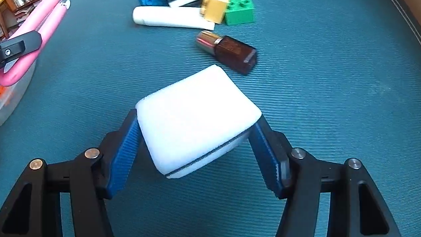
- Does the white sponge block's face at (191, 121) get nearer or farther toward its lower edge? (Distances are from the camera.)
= Nearer.
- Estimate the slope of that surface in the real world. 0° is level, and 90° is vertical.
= 5°.
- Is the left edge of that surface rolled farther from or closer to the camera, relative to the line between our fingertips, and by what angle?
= 9° farther.
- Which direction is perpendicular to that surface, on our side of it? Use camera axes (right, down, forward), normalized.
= [-0.09, -0.49, -0.87]
